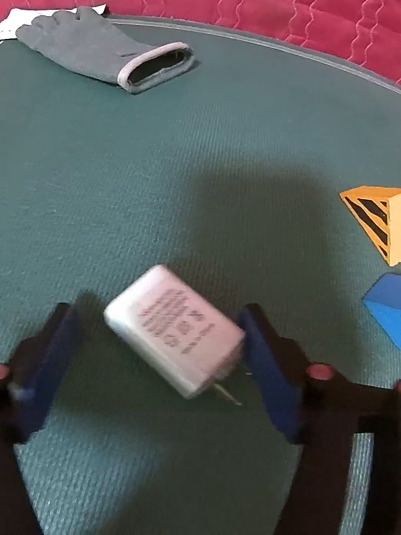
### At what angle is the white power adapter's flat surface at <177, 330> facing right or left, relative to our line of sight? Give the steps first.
Normal (right, down, forward): x=0.07, y=-0.39, z=-0.92
Result: right by 1 deg

